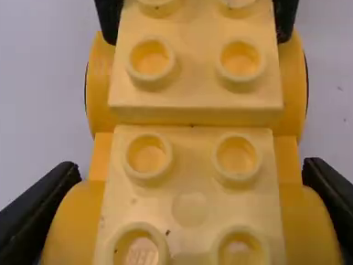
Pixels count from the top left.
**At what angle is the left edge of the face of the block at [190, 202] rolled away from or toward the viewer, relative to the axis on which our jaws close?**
Away from the viewer by 1°

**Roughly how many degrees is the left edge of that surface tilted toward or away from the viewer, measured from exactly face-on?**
Away from the viewer by 2°

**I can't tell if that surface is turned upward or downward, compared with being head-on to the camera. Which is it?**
Upward

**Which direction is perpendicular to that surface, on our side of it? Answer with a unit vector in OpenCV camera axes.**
[-0.08, -0.38, -0.92]

